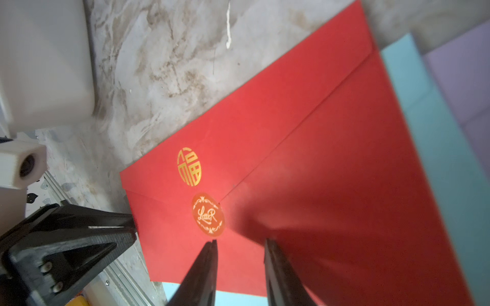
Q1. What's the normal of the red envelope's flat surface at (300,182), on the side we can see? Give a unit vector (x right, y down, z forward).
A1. x=-0.53, y=0.19, z=-0.83

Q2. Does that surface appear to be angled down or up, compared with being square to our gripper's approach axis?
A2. Up

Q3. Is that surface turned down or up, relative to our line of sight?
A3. Down

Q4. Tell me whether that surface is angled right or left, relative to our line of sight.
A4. Left

